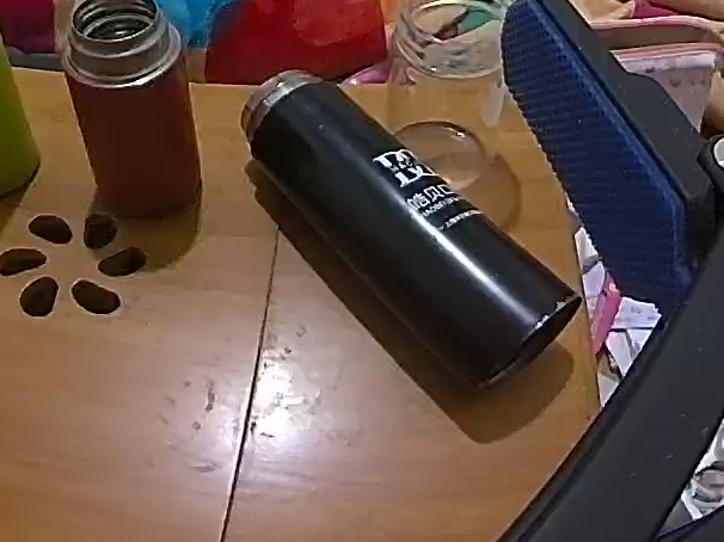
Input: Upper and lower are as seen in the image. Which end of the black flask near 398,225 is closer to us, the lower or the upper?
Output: lower
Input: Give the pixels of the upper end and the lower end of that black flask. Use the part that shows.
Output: 266,82 and 532,359
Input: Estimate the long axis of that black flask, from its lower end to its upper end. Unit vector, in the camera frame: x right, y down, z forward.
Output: (-0.58, -0.71, 0.39)
